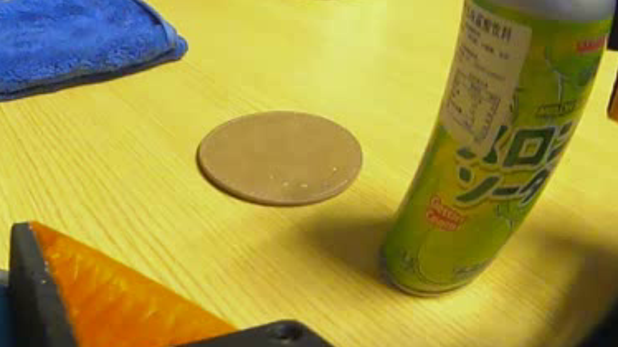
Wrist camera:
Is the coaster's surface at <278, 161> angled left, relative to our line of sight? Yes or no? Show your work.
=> Normal (right, down, forward): x=0.16, y=-0.78, z=-0.60
Result: No
